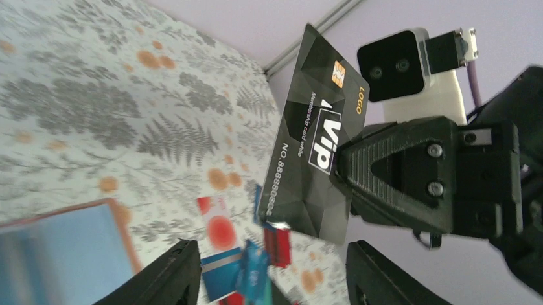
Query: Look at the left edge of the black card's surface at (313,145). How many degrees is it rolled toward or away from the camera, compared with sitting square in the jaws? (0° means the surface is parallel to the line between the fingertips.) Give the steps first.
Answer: Normal (right, down, forward): x=0.64, y=-0.07, z=-0.77
Line between the fingertips: x=1.00, y=-0.01, z=-0.01
Result: 40° toward the camera
